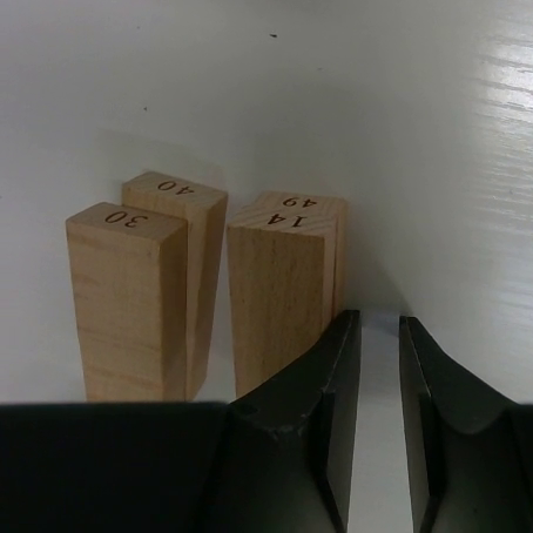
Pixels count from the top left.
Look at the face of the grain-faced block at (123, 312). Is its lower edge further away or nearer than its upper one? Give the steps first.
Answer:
Normal (right, down, forward): [-0.31, 0.44, -0.85]
Result: further away
